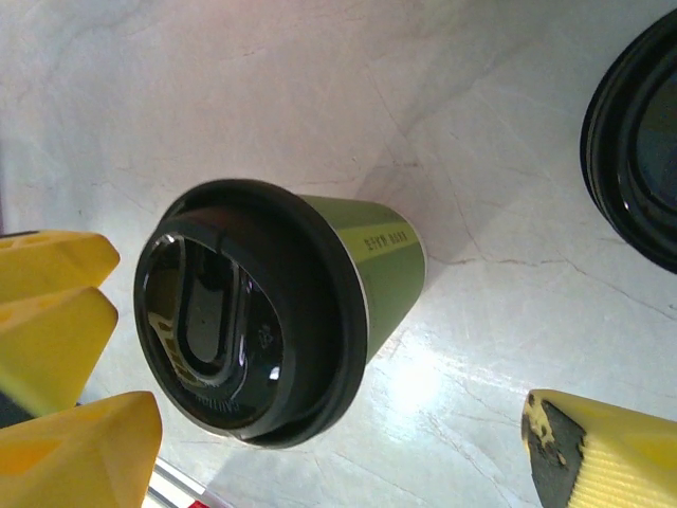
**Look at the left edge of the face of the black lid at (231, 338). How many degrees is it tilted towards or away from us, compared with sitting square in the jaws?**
away from us by 29 degrees

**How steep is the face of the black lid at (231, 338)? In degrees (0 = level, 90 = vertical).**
0 degrees

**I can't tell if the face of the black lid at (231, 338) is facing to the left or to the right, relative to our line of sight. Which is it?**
to the left

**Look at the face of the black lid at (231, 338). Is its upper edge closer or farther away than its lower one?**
closer

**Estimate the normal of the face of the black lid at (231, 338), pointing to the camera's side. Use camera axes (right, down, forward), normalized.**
x=-0.49, y=0.17, z=-0.86

